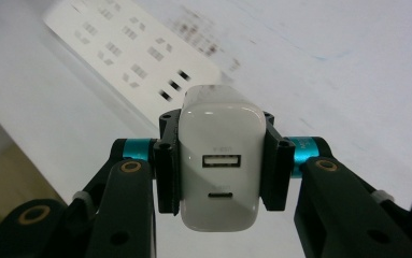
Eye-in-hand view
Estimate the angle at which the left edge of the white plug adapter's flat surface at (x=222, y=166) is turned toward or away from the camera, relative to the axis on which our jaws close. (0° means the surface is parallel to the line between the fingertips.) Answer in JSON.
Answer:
{"direction": "none", "degrees": 0}
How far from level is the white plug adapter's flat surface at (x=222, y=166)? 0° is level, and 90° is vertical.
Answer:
28 degrees
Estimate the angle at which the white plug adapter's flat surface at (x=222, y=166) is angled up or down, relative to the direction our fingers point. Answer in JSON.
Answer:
{"direction": "up", "degrees": 3}
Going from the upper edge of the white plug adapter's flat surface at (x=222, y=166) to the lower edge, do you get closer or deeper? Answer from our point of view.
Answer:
deeper
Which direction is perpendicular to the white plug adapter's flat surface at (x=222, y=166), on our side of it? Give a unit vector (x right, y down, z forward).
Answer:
[0.07, 0.26, -0.96]
